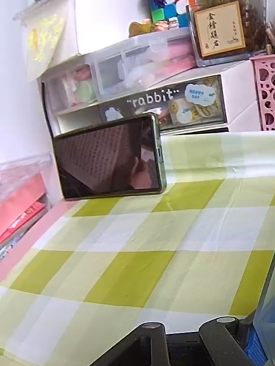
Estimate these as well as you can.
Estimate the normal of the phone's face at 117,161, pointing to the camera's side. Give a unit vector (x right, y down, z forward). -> (-0.60, 0.25, -0.77)
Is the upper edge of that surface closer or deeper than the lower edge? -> closer
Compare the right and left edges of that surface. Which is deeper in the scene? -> left
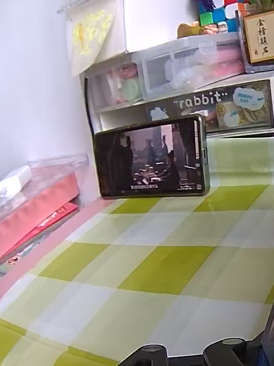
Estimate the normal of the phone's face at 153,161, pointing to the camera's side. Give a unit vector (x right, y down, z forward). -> (-0.69, 0.18, -0.71)
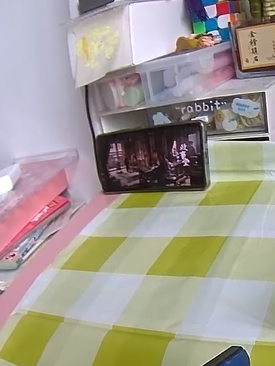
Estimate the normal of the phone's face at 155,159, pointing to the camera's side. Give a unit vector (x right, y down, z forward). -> (-0.60, 0.24, -0.76)
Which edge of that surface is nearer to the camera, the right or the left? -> right
